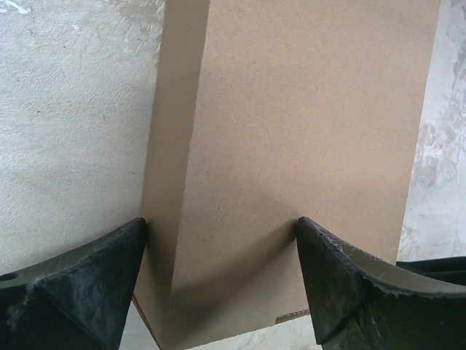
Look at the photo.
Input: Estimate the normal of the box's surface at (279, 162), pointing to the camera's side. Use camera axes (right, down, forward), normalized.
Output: x=0.51, y=0.13, z=-0.85
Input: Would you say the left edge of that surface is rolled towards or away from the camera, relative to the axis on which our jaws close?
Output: Towards
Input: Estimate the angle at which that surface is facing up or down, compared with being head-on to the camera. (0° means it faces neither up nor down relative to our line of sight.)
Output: Down by 7 degrees
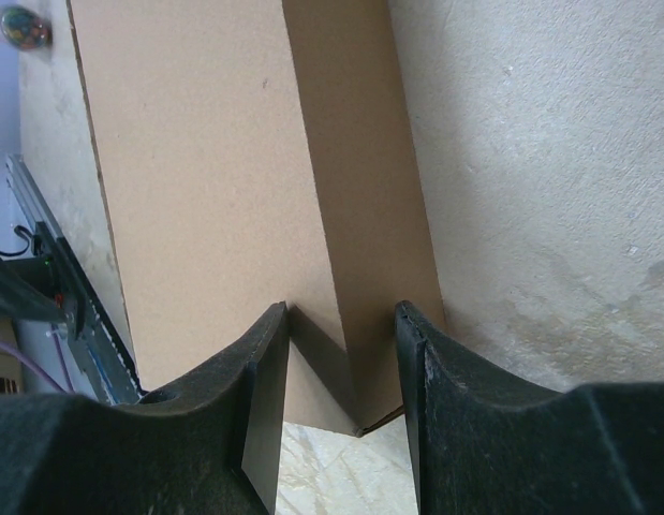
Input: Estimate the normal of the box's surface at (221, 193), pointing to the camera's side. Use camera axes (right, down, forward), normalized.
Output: x=-0.70, y=0.13, z=-0.70
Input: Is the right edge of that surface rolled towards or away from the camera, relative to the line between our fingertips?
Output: Towards
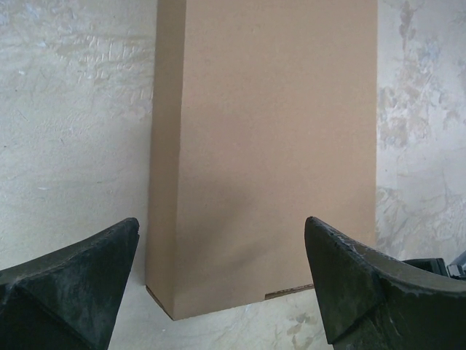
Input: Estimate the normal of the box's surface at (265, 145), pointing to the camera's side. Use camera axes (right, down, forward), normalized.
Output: x=0.50, y=-0.02, z=-0.87
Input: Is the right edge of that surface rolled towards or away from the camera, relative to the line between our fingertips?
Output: Away
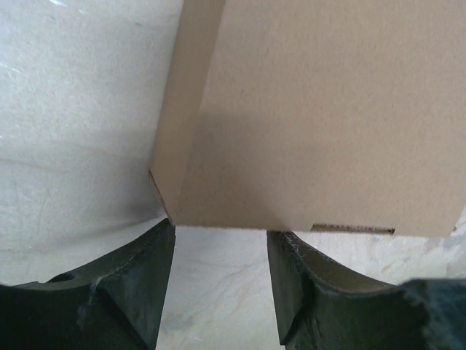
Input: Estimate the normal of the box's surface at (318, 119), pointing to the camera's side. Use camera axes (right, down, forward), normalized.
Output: x=0.34, y=0.34, z=-0.88
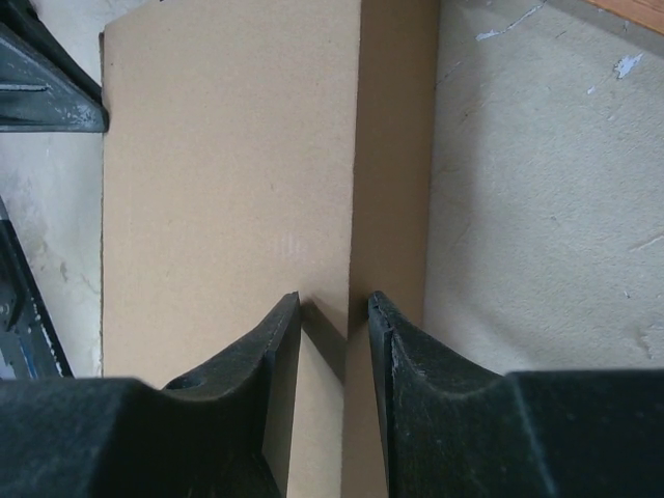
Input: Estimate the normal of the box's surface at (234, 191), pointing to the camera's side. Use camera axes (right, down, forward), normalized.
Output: x=-0.60, y=0.03, z=-0.80
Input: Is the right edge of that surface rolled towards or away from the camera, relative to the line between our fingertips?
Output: Towards
